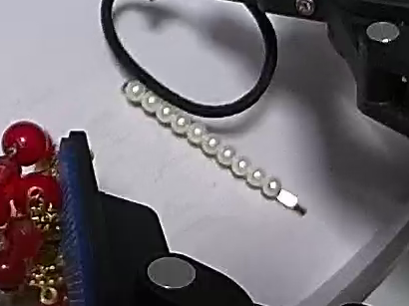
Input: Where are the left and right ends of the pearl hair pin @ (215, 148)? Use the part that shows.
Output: (124, 84) and (305, 212)
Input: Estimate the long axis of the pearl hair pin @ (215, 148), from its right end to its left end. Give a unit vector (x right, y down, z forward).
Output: [-0.81, -0.58, 0.00]
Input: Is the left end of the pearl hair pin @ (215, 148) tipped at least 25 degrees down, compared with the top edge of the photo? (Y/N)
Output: N
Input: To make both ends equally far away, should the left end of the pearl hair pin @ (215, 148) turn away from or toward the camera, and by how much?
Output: Turn it away from the camera by 1 degree
